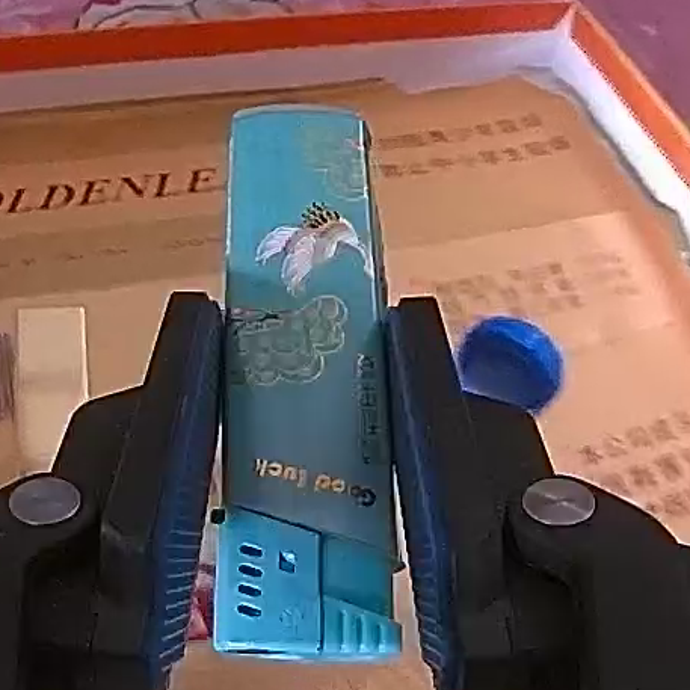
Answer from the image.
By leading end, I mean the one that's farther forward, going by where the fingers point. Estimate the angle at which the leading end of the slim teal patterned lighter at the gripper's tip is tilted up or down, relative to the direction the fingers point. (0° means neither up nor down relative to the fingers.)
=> 36° up
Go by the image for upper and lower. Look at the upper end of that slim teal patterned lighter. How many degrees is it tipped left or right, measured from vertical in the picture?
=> 1° left
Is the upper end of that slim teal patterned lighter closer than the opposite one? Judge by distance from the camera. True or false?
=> false
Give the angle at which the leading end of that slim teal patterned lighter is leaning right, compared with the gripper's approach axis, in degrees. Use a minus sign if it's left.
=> -1
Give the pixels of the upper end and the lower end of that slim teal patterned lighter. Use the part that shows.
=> x=299, y=106 and x=307, y=660
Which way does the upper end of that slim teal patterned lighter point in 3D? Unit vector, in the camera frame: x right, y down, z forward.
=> x=-0.03, y=-0.92, z=0.38
